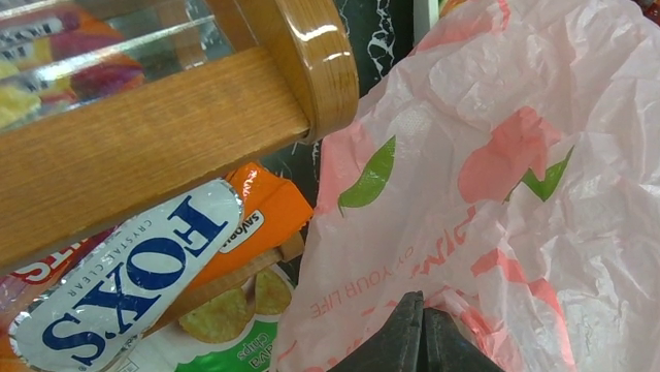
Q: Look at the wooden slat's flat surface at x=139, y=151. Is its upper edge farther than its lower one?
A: yes
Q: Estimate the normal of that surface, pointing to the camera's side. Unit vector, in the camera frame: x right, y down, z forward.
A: x=0.23, y=-0.16, z=-0.96
